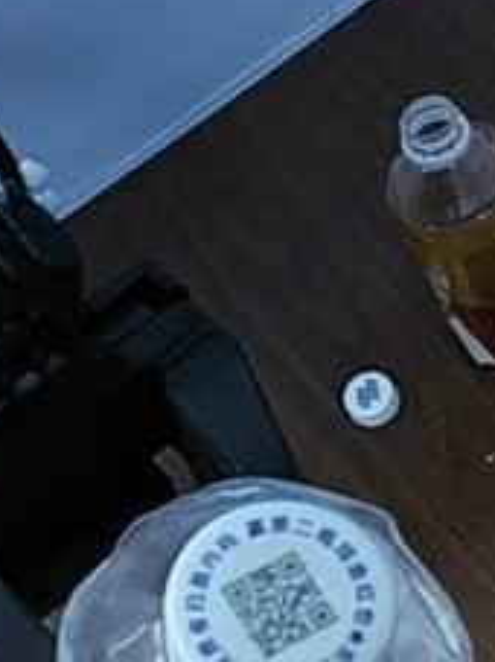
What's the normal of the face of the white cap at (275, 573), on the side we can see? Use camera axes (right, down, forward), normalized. (0.06, -0.37, -0.93)
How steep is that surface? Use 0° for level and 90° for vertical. 28°
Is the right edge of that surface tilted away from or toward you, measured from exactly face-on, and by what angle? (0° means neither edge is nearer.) 5° away
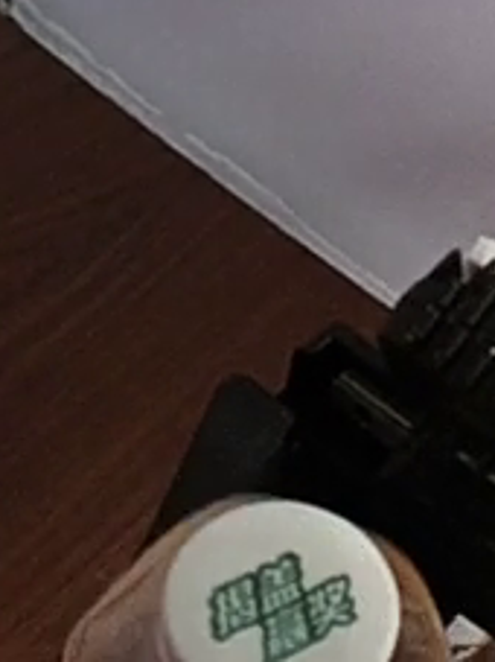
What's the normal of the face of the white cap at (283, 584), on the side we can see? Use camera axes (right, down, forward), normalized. (0.07, -0.53, -0.84)
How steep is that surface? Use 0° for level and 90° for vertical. 22°
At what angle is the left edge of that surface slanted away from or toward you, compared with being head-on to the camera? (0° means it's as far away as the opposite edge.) 6° toward
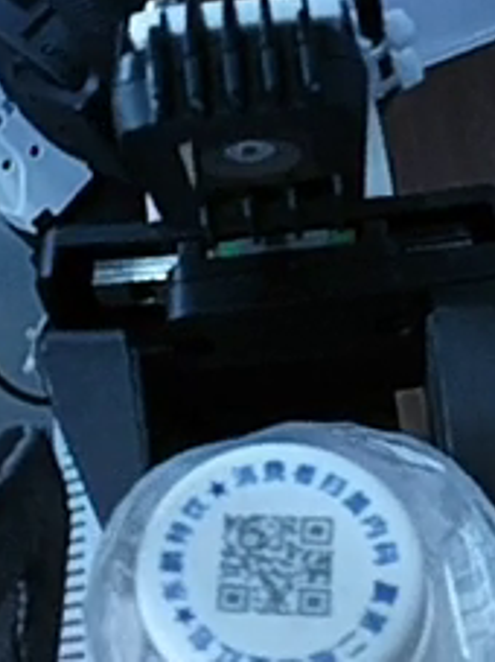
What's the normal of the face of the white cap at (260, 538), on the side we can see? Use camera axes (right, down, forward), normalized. (-0.18, -0.44, -0.88)
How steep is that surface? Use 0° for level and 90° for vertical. 16°
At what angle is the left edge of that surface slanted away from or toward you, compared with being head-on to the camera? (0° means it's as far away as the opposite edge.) 10° away
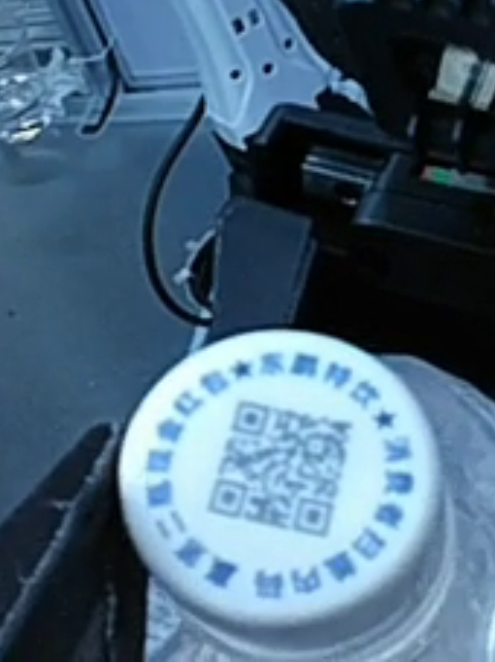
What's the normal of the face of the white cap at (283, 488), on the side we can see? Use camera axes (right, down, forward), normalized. (-0.20, -0.31, -0.93)
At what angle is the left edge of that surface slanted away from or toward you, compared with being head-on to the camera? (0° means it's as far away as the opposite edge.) 10° away
